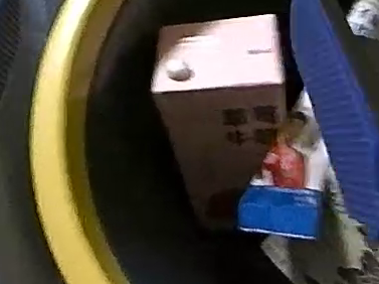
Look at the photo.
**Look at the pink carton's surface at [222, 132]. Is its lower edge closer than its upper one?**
No

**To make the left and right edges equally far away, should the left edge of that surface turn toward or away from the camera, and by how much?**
Turn it 4° toward the camera

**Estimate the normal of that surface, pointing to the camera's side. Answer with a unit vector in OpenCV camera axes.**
(-0.08, 0.82, -0.57)

